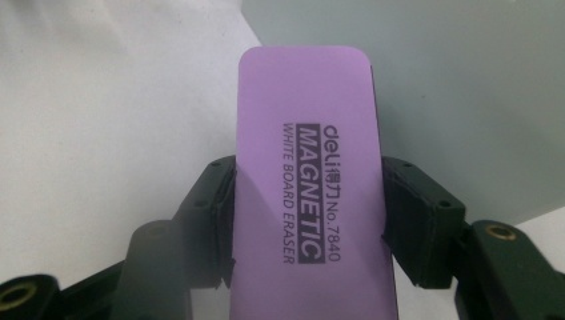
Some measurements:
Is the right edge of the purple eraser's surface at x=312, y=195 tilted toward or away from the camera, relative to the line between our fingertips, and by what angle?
2° toward

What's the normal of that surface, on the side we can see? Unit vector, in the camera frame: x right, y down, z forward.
[-0.02, -0.25, -0.97]

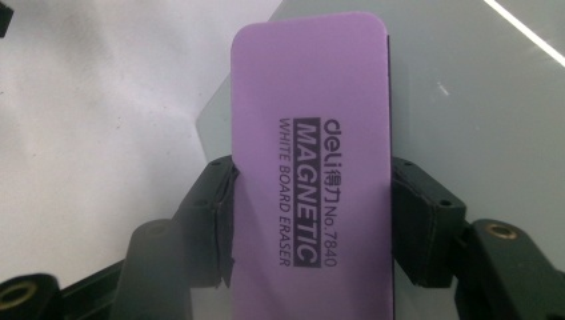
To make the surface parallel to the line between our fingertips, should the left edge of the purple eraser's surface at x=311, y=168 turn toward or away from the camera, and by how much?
turn it 13° toward the camera

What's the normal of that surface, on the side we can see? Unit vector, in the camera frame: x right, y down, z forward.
[-0.22, 0.01, -0.98]

